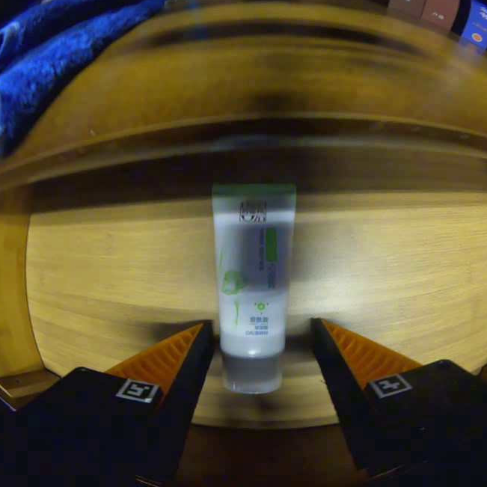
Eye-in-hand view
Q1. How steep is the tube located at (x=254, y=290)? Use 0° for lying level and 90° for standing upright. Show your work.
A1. Ends: upper (x=256, y=183); lower (x=252, y=394)
Axis, lower to upper (right, down, forward): x=0.02, y=-0.99, z=-0.10
Up: x=-0.10, y=-0.06, z=-0.99
Result: 9°

